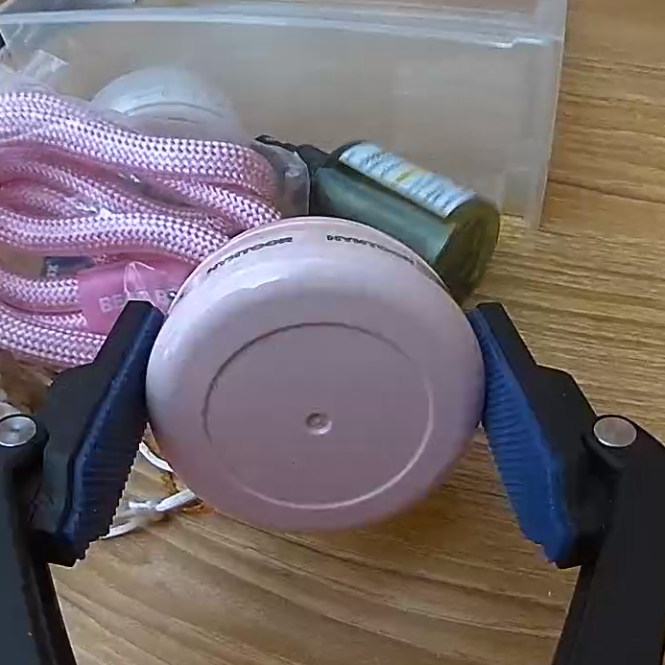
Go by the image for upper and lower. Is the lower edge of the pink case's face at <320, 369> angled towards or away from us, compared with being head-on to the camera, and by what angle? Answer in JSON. {"direction": "away", "degrees": 27}
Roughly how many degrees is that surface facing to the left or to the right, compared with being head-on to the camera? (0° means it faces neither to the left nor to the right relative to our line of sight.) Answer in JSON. {"direction": "right", "degrees": 5}
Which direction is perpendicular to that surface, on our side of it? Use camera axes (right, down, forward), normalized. x=0.10, y=0.39, z=-0.91
